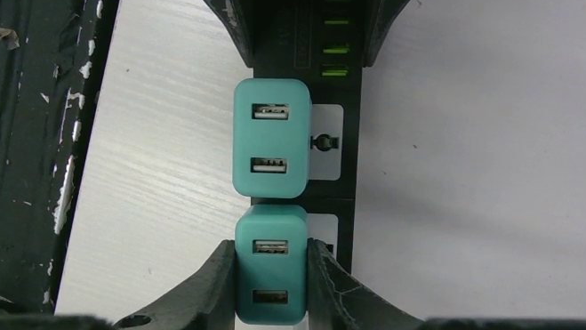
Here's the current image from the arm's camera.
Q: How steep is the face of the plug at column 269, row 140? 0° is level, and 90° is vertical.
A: 3 degrees
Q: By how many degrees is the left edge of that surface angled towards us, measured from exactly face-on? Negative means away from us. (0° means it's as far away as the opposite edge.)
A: -3
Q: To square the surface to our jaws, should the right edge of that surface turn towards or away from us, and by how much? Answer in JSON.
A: {"turn": "away", "degrees": 2}
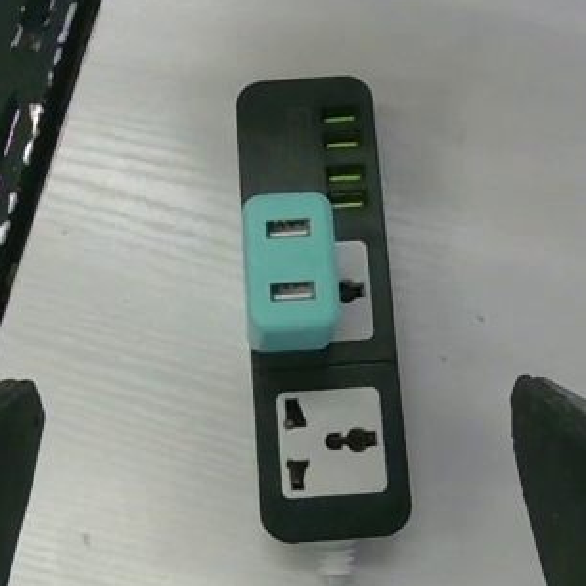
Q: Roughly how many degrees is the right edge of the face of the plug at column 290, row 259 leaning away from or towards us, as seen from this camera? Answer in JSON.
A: {"direction": "away", "degrees": 4}
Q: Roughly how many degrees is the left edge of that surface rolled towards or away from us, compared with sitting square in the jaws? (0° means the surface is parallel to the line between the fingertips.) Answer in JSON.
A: {"direction": "towards", "degrees": 3}
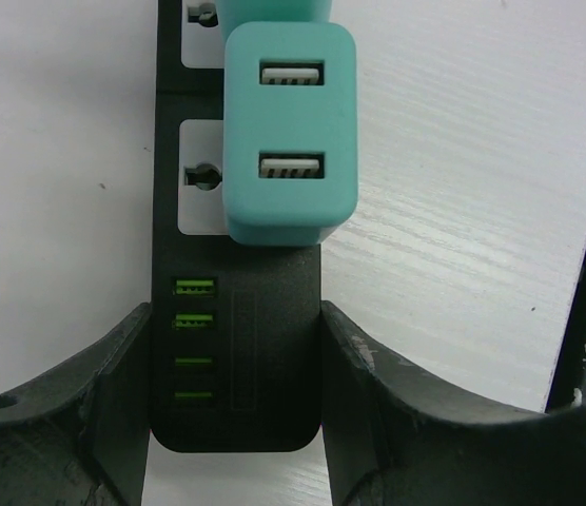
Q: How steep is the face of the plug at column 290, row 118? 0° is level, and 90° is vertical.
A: 2 degrees
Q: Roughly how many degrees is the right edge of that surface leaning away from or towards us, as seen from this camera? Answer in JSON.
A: {"direction": "away", "degrees": 4}
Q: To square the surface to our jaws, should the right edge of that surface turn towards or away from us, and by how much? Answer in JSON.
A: {"turn": "away", "degrees": 2}
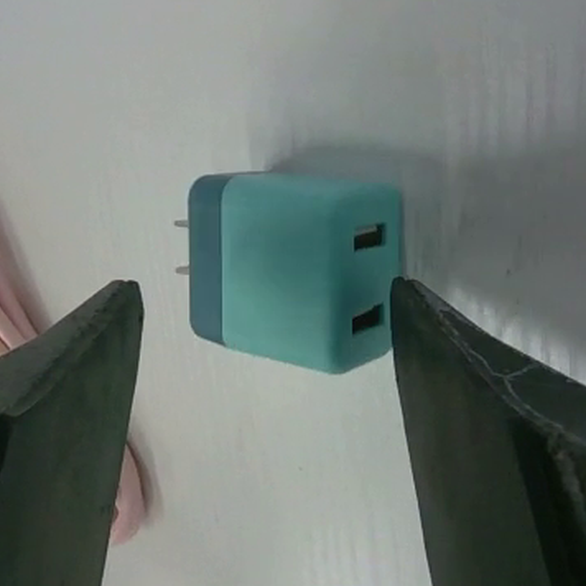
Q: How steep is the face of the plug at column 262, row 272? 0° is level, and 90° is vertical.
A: 11 degrees
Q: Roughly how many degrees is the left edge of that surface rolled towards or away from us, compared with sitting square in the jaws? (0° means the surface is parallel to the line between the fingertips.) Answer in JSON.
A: {"direction": "away", "degrees": 39}
